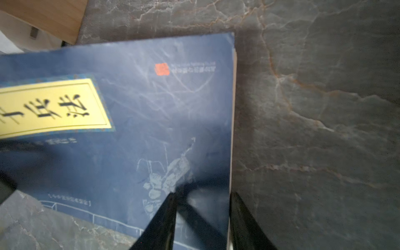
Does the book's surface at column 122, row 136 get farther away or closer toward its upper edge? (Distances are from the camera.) closer
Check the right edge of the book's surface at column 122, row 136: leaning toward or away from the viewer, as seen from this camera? toward
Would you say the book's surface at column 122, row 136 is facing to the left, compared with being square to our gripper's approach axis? yes
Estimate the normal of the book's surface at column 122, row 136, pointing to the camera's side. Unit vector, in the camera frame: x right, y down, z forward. x=-0.20, y=0.27, z=-0.94
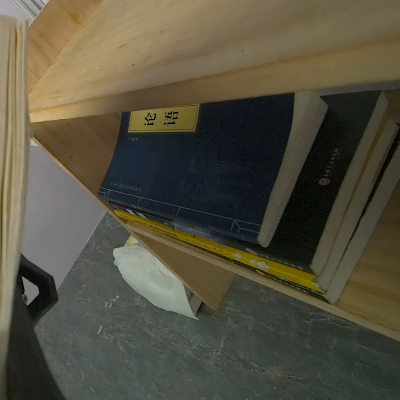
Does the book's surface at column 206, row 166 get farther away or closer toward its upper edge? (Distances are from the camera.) farther away
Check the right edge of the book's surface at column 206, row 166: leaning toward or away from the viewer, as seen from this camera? toward
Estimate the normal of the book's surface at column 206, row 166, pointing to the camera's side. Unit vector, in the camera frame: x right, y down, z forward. x=-0.54, y=-0.31, z=-0.79
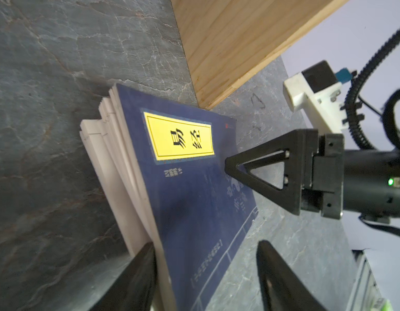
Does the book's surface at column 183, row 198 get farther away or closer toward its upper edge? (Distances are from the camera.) farther away
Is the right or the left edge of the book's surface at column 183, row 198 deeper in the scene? right
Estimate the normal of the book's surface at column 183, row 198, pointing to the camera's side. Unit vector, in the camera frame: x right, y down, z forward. x=0.82, y=-0.31, z=-0.49
